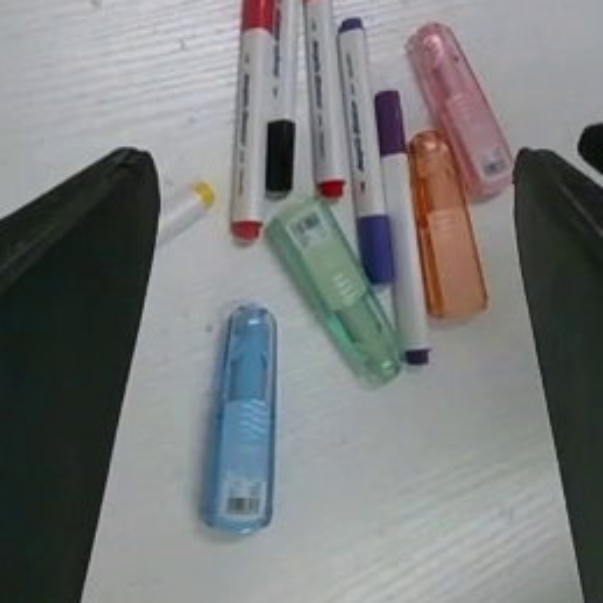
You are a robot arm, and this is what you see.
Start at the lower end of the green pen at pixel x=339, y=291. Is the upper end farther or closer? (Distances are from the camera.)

Closer.

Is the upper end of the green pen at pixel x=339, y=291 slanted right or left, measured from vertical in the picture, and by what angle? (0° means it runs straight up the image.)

Left by 31 deg.

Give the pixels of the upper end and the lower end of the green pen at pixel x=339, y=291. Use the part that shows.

x=289, y=207 and x=391, y=378

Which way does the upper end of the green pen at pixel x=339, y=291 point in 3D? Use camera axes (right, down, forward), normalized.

[-0.51, -0.81, -0.29]

